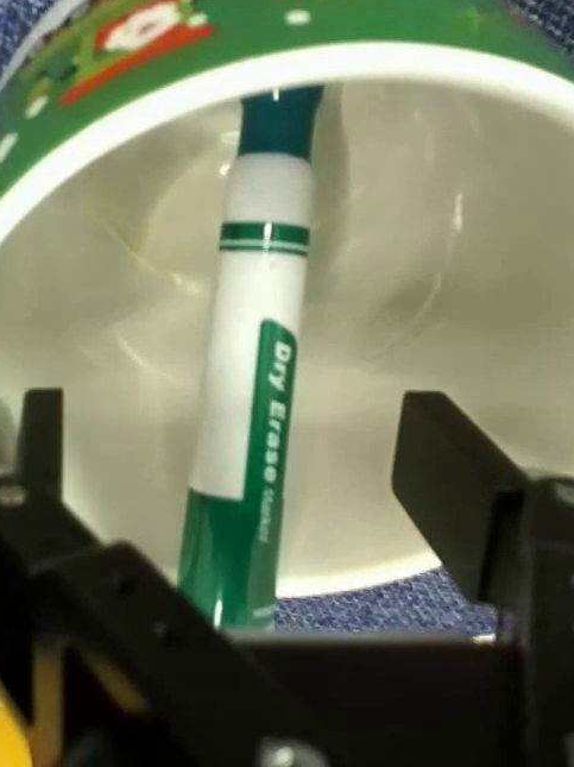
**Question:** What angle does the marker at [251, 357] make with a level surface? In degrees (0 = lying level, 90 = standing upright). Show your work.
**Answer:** Ends: upper [281, 87]; lower [221, 627]
Axis, lower to upper (right, down, forward): [0.11, -0.99, 0.00]
Up: [0.19, 0.70, -0.69]
Result: 43°.

